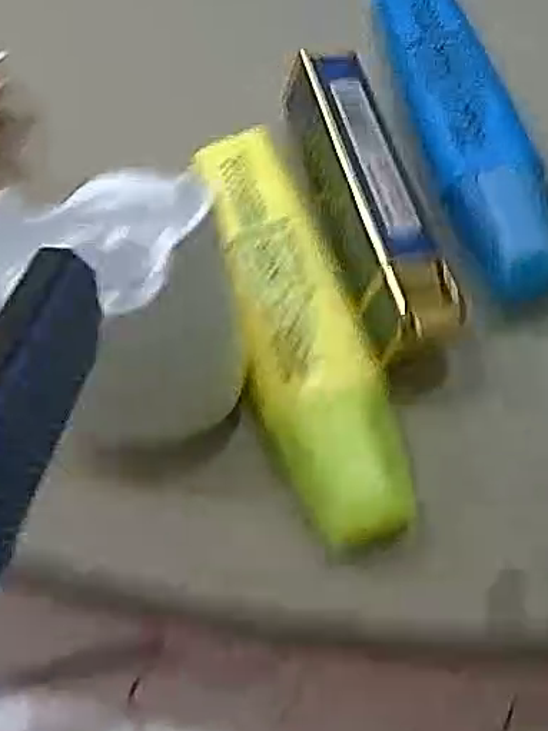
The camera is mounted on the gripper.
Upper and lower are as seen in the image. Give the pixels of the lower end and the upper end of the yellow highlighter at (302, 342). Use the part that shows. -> (372, 548) and (238, 132)
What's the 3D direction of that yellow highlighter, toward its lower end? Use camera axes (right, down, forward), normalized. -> [0.26, 0.89, -0.38]
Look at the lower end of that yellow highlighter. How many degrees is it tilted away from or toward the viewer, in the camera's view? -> toward by 25°
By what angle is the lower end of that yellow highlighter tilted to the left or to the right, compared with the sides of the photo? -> right by 18°
